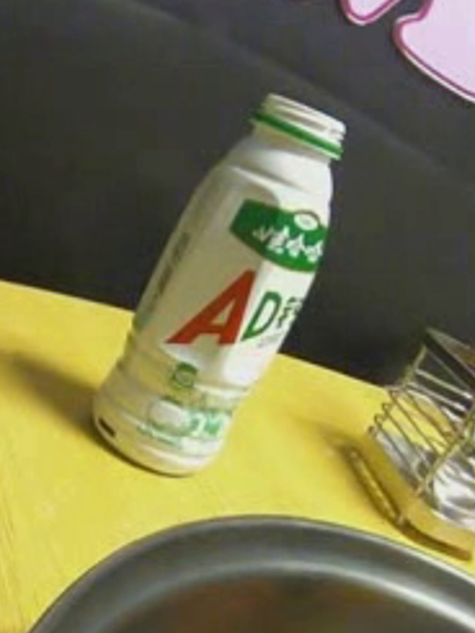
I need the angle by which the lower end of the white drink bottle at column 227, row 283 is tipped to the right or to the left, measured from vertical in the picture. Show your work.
Ends: lower column 136, row 462; upper column 302, row 104
Result: 25° left

